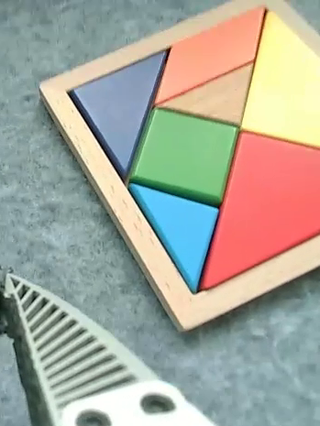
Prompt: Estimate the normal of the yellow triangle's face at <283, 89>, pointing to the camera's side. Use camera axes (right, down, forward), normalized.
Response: (0.19, -0.39, -0.90)

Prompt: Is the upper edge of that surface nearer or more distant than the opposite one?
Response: more distant

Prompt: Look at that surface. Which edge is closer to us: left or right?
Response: left

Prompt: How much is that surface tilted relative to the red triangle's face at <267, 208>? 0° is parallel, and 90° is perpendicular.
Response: 1 degree

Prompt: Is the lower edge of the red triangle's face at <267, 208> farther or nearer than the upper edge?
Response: nearer

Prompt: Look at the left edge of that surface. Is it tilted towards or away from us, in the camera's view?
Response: towards

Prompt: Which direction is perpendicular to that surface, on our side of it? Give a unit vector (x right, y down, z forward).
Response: (0.18, -0.38, -0.91)

